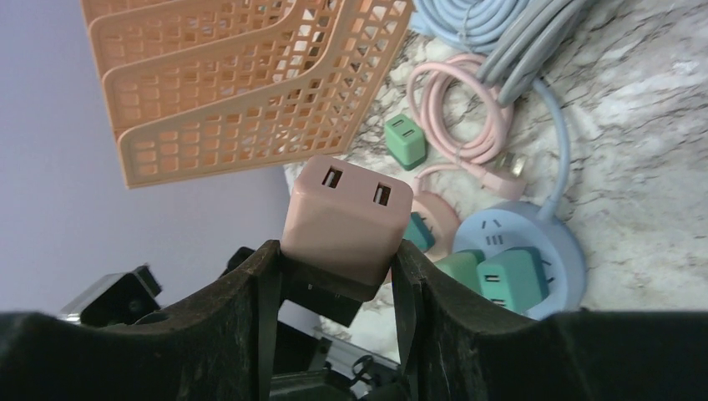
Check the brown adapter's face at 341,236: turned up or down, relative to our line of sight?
Down

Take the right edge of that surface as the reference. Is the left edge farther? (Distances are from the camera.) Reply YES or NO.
YES

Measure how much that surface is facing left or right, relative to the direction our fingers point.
10° left

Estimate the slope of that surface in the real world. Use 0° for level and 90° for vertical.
47°

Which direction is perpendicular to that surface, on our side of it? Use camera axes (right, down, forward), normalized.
(-0.15, 0.50, -0.85)

